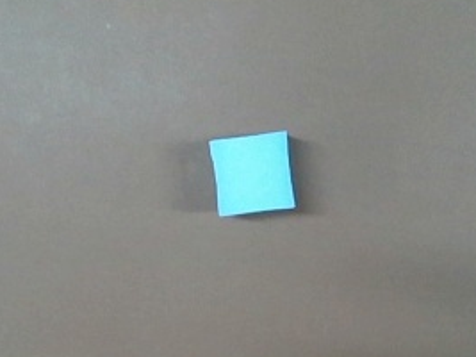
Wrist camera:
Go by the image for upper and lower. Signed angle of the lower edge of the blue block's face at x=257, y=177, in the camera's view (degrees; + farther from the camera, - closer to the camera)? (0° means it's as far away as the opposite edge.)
0
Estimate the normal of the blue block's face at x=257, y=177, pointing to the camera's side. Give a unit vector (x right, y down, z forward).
[-0.01, 0.00, -1.00]
